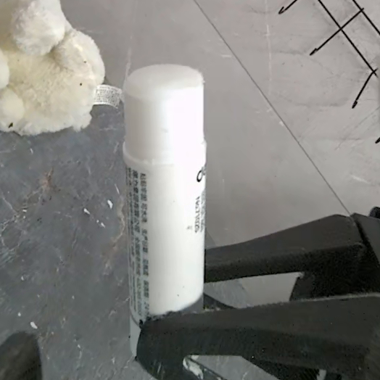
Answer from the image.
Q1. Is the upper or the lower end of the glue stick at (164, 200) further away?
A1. lower

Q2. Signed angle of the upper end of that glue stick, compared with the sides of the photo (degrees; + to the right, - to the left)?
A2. -1

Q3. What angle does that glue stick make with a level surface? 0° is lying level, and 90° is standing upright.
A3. 42 deg

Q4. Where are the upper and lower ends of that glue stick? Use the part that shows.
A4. (161, 64) and (167, 351)

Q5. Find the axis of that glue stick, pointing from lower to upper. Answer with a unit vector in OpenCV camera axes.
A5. [-0.01, -0.88, -0.47]

